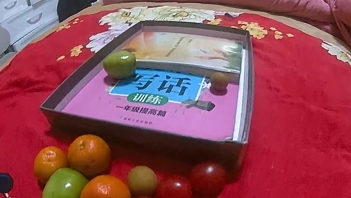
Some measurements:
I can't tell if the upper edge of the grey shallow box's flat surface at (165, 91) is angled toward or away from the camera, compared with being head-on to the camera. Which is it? away from the camera
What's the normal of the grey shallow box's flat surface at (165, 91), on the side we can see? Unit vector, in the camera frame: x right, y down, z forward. x=-0.04, y=-0.76, z=-0.64
